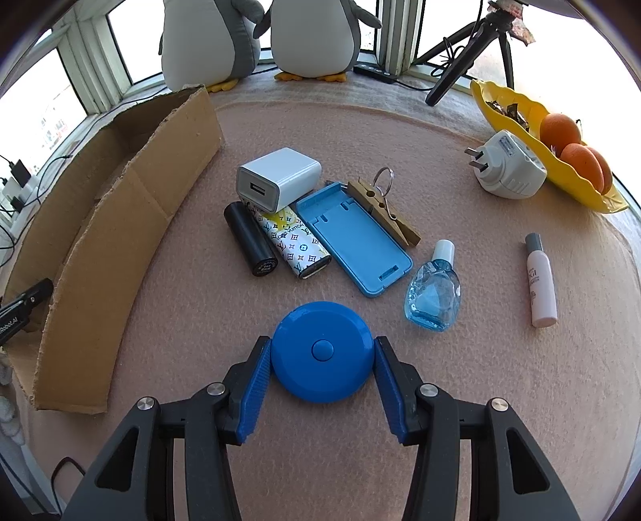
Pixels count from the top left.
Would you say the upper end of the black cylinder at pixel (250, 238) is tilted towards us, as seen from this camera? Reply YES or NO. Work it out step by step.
Ends: upper (230, 203); lower (270, 272)
Axis, lower to upper (right, down, forward): (-0.54, -0.75, 0.38)
Result: NO

